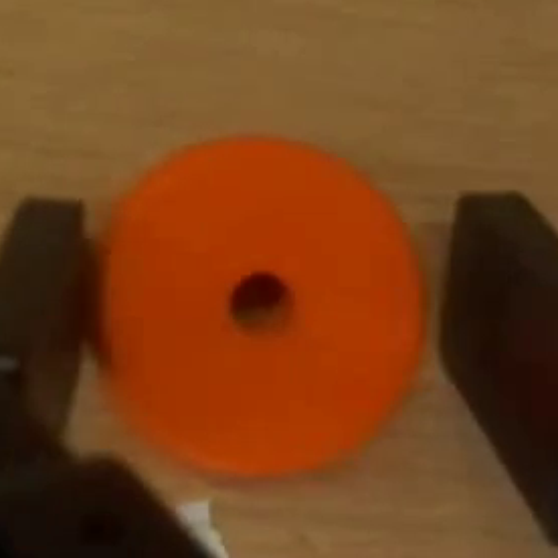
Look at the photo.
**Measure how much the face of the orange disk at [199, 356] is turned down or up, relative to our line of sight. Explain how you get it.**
Normal (right, down, forward): (0.27, 0.02, -0.96)
Result: 4° down.

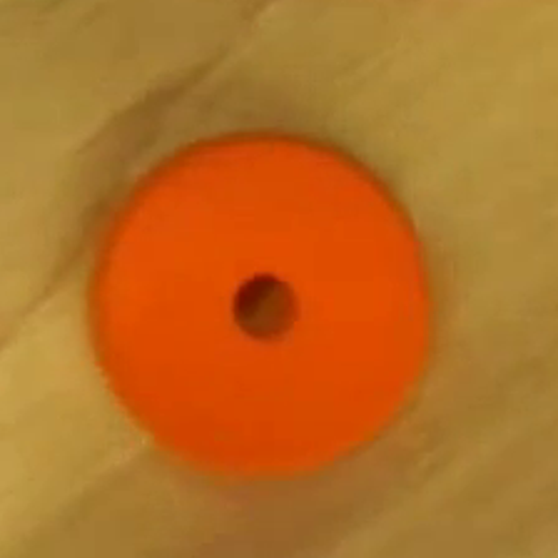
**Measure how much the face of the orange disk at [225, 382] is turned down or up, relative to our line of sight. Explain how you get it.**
Normal (right, down, forward): (0.17, 0.08, -0.98)
Result: 8° down.

